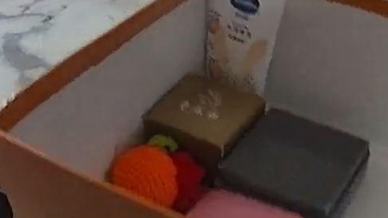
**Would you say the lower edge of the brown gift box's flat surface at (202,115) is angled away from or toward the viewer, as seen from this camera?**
toward the viewer

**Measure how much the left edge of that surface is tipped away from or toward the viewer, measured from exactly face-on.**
1 degree toward the viewer

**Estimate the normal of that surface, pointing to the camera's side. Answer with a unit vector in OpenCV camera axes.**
(0.00, -0.81, -0.58)

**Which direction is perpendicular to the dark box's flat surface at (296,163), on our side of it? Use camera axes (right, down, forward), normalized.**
(-0.01, -0.81, -0.58)

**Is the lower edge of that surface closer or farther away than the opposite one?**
closer

